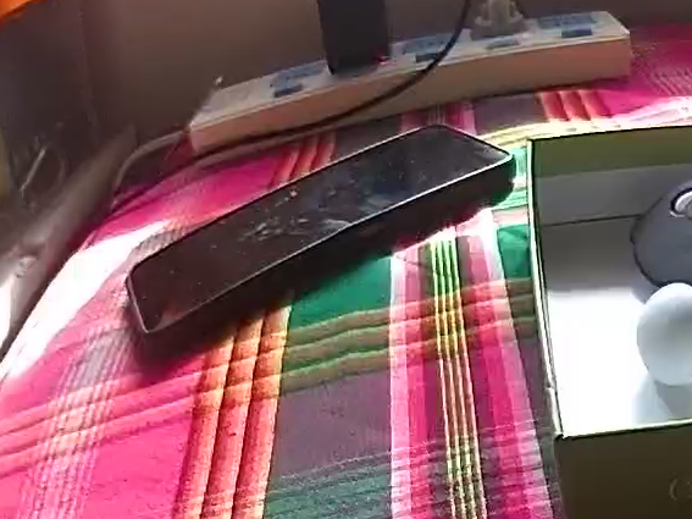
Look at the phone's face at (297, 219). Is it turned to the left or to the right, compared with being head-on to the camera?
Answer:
to the left
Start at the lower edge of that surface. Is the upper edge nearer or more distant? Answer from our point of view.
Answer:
more distant
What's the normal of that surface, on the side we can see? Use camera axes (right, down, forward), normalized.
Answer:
x=-0.27, y=-0.85, z=-0.46
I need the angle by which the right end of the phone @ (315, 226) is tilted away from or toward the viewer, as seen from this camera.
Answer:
away from the viewer by 12°
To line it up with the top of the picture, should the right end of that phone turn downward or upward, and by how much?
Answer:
turn it downward by 25°
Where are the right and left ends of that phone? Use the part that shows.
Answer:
(507, 148) and (133, 323)
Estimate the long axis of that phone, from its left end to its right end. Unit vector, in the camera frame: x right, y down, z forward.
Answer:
x=0.90, y=-0.39, z=0.22
